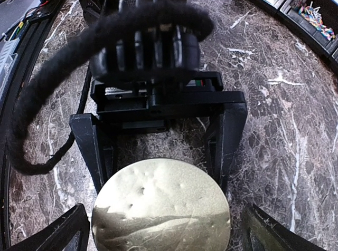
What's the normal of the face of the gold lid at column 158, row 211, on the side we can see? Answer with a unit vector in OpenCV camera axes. [0.04, -0.39, -0.92]
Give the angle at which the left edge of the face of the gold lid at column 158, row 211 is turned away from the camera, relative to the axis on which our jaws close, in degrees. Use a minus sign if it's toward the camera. -2
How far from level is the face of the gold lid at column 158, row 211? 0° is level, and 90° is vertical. 2°
